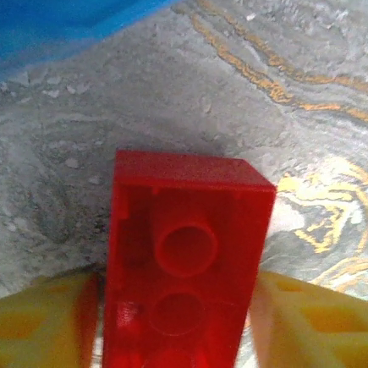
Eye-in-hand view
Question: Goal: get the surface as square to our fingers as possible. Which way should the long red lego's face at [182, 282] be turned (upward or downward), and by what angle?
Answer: Turn it 10° down.

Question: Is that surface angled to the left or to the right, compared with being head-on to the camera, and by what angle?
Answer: 8° right.

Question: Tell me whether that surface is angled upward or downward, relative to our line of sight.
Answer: Down.

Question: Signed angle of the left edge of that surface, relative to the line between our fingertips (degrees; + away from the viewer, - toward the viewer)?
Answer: -5

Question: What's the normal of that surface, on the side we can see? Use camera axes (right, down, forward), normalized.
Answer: x=0.13, y=0.32, z=-0.94

